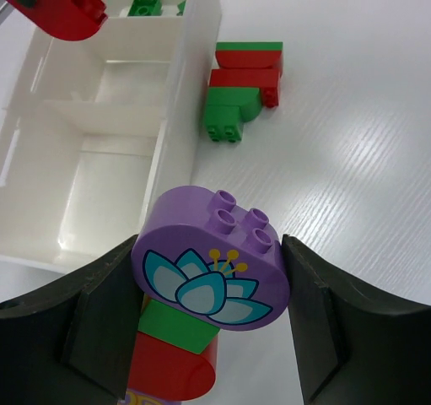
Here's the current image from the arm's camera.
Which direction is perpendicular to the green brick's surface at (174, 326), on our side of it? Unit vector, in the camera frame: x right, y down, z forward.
(-0.03, 0.45, -0.89)
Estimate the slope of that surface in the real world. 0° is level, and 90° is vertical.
42 deg
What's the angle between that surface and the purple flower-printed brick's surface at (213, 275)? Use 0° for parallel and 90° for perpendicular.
3 deg
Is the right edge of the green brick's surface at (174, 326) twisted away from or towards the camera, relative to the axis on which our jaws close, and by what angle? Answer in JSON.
{"direction": "none", "degrees": 0}
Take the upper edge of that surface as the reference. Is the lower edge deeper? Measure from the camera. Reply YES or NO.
YES
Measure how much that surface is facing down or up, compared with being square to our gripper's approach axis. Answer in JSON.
{"direction": "up", "degrees": 23}
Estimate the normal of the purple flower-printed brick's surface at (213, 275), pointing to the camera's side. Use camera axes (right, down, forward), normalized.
(-0.06, 0.40, -0.91)
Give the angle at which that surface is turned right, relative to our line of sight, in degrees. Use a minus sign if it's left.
-4
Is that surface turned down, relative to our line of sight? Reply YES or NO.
YES
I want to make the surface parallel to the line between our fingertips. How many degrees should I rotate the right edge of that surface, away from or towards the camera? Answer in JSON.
{"turn": "away", "degrees": 2}
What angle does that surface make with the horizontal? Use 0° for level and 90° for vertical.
39 deg
